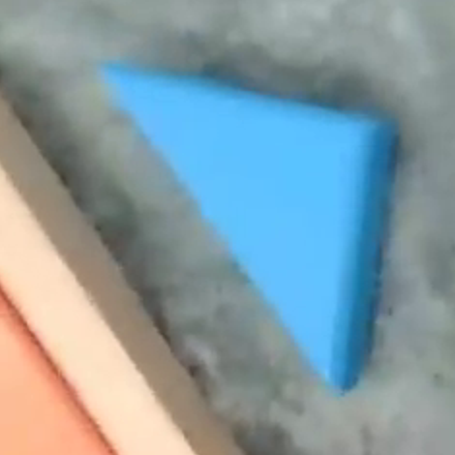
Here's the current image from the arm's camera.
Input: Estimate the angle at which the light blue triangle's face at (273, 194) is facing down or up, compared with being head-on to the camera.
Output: down by 4 degrees
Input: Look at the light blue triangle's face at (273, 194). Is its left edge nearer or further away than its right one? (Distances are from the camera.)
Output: further away
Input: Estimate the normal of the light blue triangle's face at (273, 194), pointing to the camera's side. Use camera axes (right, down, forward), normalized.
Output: [-0.53, 0.10, -0.84]
